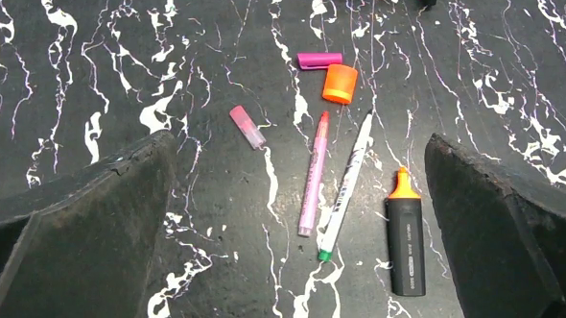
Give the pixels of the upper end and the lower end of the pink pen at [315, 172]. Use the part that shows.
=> [325, 111] and [304, 236]
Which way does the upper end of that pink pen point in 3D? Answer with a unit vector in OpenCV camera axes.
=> x=0.19, y=-0.96, z=0.22
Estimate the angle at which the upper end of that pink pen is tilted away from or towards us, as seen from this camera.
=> Away by 12°
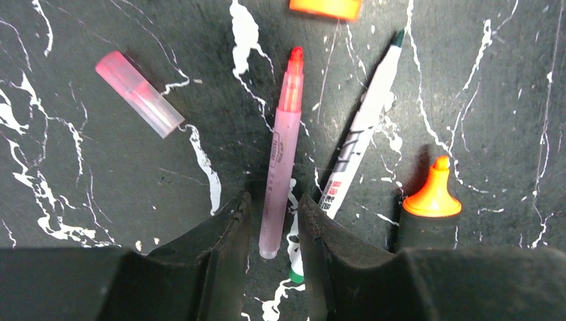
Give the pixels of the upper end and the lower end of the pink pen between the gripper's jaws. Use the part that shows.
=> [298, 46] and [267, 259]
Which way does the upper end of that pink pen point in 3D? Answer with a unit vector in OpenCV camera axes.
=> x=0.14, y=-0.92, z=-0.37
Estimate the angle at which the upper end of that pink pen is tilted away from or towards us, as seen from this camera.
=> Towards by 24°
